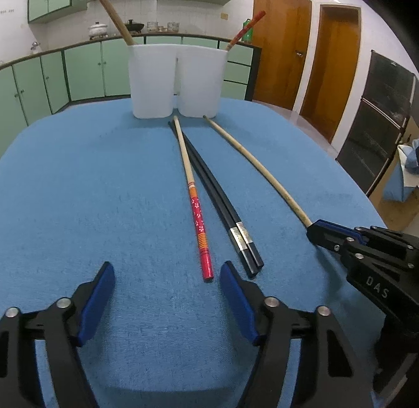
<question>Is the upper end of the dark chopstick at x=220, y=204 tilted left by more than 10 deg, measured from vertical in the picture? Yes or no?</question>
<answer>yes</answer>
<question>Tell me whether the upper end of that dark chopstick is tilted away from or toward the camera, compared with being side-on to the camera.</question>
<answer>away</answer>
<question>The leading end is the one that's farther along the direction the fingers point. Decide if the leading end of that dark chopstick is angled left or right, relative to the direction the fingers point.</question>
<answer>left</answer>
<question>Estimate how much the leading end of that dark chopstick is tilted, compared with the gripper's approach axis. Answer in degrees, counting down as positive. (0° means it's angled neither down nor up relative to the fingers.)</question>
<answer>-36</answer>
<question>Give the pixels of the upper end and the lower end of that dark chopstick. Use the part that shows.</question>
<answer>x=181, y=134 and x=254, y=276</answer>
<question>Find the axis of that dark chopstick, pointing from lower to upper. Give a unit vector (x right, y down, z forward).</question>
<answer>(-0.35, -0.73, 0.59)</answer>
